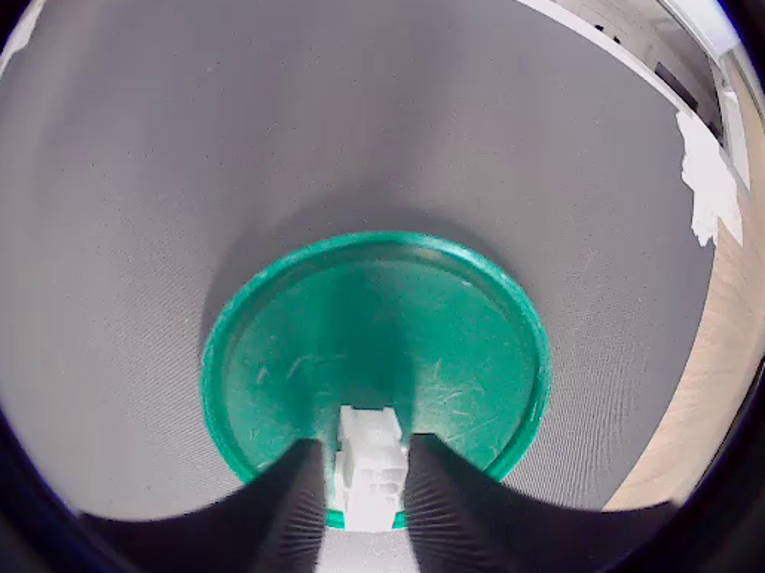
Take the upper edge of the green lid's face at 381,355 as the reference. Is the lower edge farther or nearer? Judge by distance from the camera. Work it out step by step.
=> Normal (right, down, forward): x=0.11, y=0.17, z=-0.98
Result: Farther
